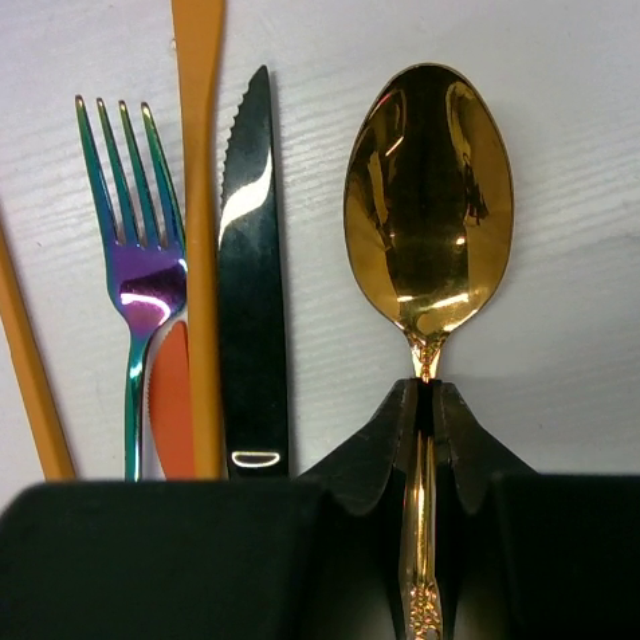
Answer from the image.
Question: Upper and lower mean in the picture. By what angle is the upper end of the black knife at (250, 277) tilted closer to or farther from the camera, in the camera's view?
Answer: 6° closer

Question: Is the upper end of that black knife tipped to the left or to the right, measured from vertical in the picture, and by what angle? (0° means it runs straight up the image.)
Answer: 1° left

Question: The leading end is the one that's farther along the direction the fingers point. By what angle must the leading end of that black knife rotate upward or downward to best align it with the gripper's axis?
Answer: turn it 50° down

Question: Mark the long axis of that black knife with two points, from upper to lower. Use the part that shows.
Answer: (247, 64) and (254, 478)

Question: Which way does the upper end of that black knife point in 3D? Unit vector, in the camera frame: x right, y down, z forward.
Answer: [0.00, -0.99, -0.16]

